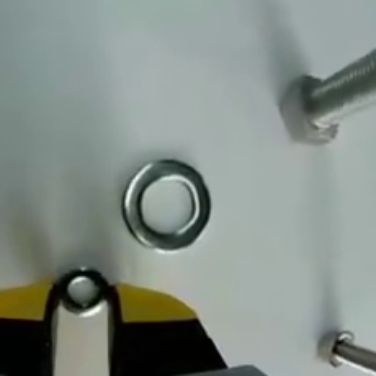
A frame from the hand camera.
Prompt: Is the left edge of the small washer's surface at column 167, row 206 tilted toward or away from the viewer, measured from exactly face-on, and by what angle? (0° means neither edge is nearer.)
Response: toward by 16 degrees

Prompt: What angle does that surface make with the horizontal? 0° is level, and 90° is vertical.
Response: 0 degrees

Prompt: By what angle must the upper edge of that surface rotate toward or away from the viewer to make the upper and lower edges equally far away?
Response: turn it toward the viewer by 1 degree

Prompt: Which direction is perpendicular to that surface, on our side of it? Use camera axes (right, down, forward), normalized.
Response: (0.33, -0.07, -0.94)

